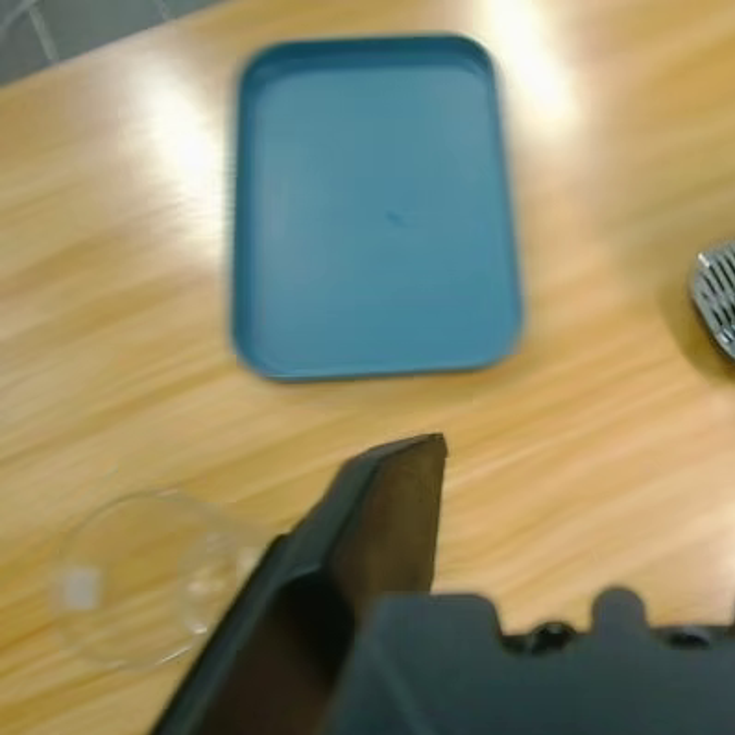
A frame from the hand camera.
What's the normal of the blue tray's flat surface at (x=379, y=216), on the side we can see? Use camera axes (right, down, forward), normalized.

(-0.31, -0.37, -0.88)

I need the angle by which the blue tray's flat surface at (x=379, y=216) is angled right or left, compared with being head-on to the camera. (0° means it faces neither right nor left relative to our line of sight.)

Left by 19 degrees

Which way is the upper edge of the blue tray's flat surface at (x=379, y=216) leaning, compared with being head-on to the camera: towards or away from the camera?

Away

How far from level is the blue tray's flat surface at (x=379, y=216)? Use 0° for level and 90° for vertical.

0 degrees

